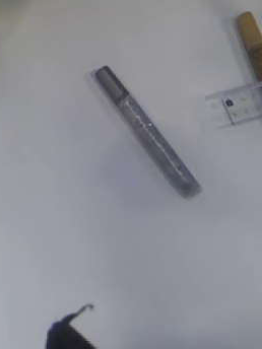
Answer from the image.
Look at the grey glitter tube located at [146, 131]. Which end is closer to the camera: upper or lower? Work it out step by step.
Ends: upper [100, 68]; lower [194, 195]
Axis, lower to upper (right, down, forward): (-0.56, -0.82, 0.09)
Result: The lower end
